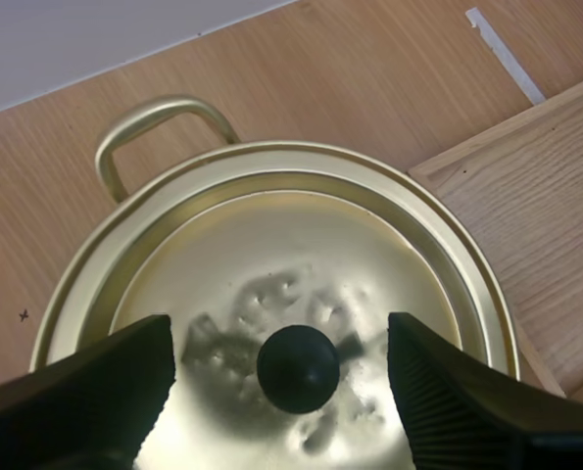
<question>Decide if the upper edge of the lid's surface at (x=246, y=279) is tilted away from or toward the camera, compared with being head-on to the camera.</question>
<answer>away from the camera</answer>
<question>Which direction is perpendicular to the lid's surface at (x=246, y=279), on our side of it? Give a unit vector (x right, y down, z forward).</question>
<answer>[0.04, -0.33, -0.94]</answer>
